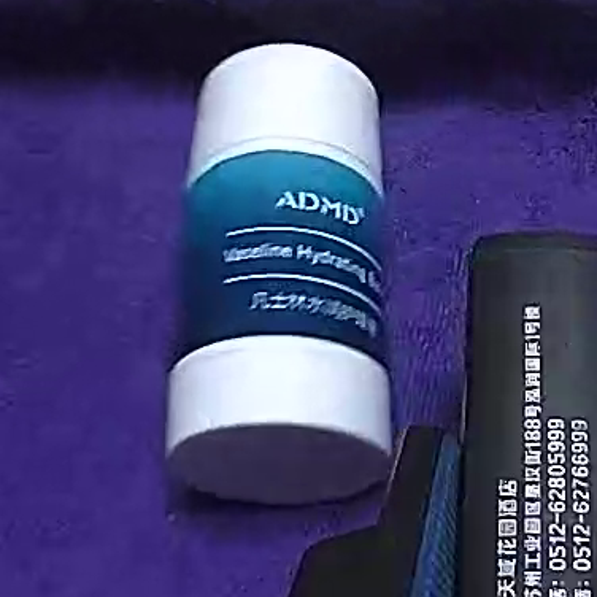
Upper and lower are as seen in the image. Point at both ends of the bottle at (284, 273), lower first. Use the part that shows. (289, 502) and (288, 43)
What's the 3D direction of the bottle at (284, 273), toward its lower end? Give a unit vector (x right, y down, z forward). (0.01, 0.87, -0.49)
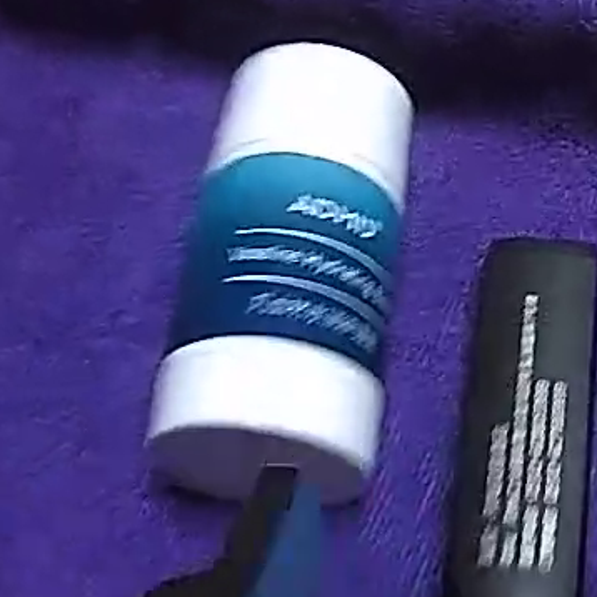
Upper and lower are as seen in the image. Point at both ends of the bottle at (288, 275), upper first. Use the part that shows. (337, 47) and (247, 504)
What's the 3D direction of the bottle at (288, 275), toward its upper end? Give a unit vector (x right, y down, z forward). (0.16, -0.86, 0.48)
